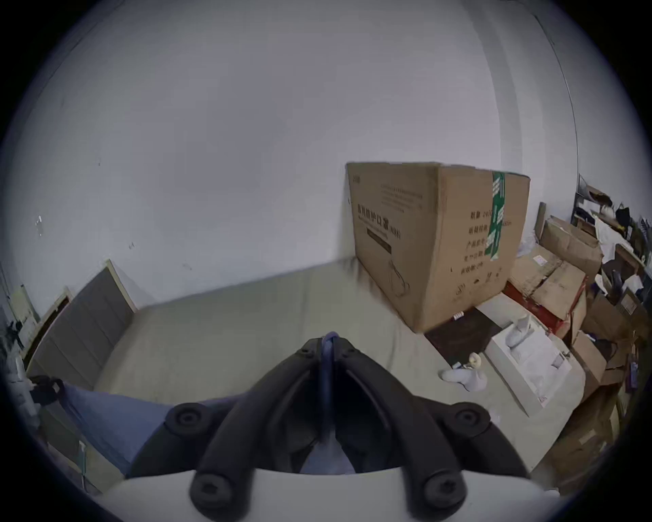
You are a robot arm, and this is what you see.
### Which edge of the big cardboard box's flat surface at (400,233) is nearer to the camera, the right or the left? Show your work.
Normal (right, down, forward): x=-0.97, y=0.22, z=-0.13
Result: right

